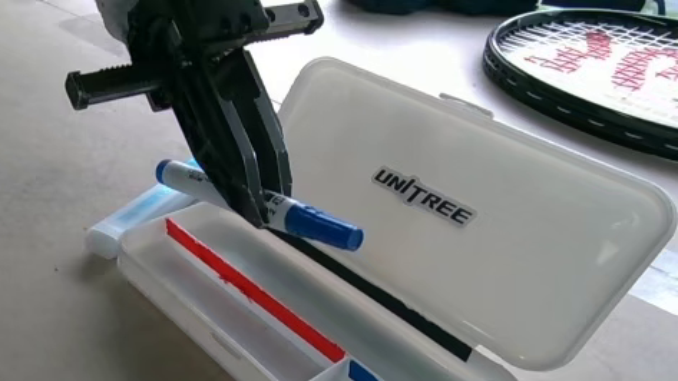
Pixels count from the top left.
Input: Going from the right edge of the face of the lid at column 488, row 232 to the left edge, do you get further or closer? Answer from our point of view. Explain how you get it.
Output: Normal (right, down, forward): x=-0.47, y=-0.30, z=-0.83
Result: further
